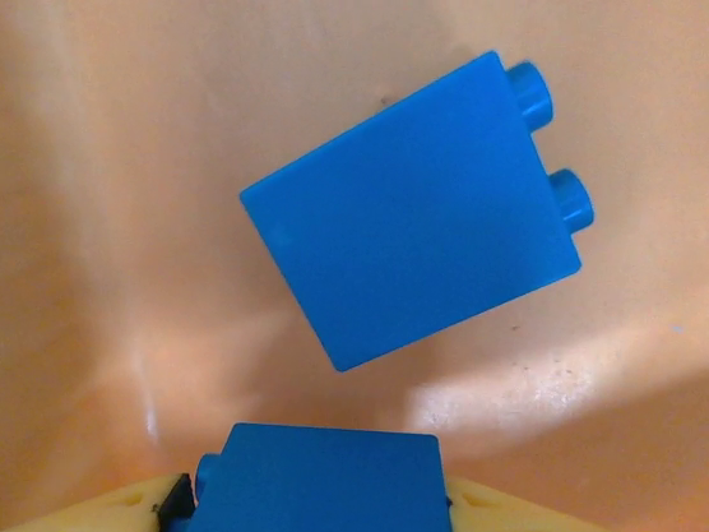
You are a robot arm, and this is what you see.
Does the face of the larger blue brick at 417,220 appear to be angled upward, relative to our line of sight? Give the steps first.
Normal (right, down, forward): [-0.07, 0.27, -0.96]
Result: no
